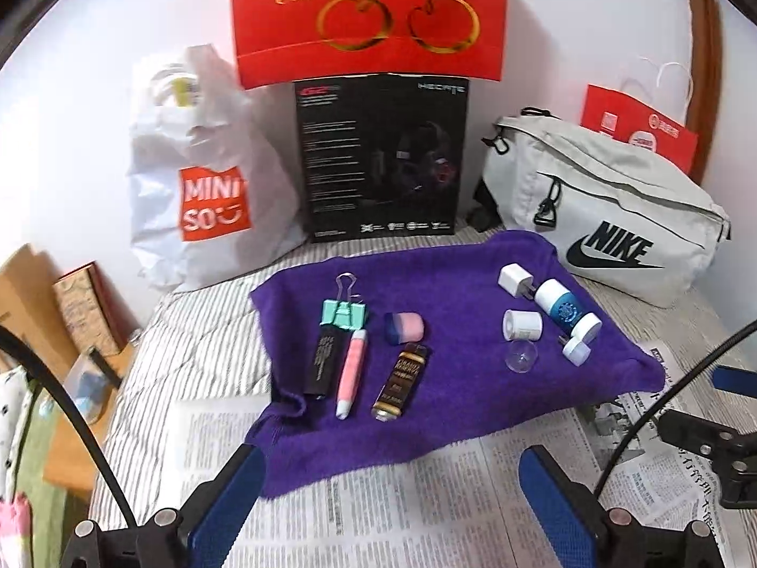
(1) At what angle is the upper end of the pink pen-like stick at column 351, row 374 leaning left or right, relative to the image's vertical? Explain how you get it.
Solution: Ends: upper column 362, row 329; lower column 340, row 419
Result: 13 deg right
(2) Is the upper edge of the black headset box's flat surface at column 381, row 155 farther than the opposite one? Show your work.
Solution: Normal (right, down, forward): x=0.10, y=0.60, z=-0.79
Result: no
